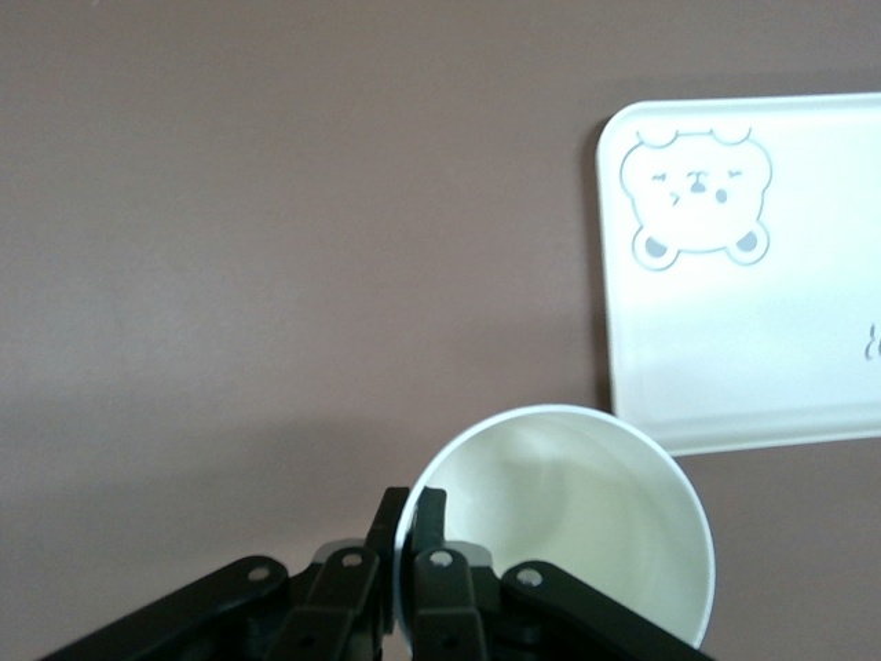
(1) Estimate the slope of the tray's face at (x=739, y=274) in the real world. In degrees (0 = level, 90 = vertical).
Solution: 1 deg
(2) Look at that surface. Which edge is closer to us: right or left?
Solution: the left edge
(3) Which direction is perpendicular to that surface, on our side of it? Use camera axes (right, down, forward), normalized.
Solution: [0.08, 0.00, -1.00]
